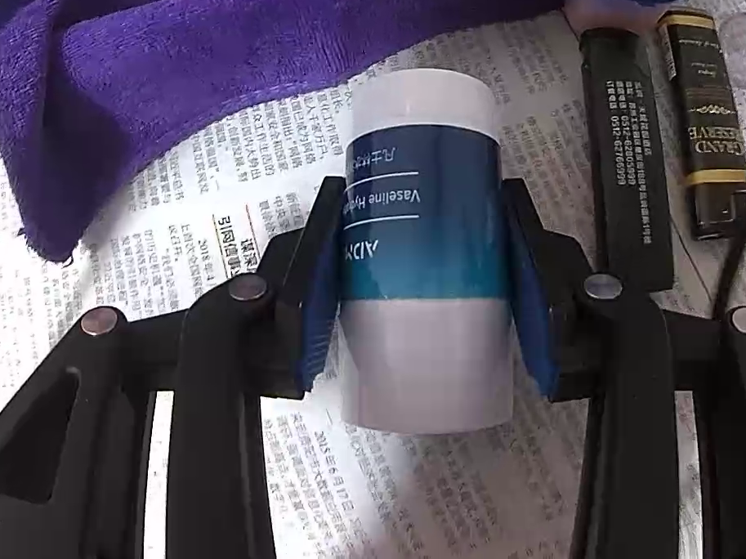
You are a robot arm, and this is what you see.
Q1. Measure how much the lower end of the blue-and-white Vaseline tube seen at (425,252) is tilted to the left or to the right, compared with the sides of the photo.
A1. 2 degrees right

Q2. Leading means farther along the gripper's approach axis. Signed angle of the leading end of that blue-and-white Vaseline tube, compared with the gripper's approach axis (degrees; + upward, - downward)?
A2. 46

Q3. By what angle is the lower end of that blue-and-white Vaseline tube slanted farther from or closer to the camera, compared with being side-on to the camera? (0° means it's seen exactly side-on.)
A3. 8 degrees closer

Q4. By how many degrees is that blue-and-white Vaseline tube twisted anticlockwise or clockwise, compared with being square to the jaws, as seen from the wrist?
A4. 3 degrees anticlockwise

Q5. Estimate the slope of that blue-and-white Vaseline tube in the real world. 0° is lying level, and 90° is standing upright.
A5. 1 degree

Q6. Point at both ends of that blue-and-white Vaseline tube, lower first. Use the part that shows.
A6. (432,433) and (418,69)

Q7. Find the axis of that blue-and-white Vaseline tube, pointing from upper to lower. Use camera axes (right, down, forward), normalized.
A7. (0.01, 1.00, -0.07)

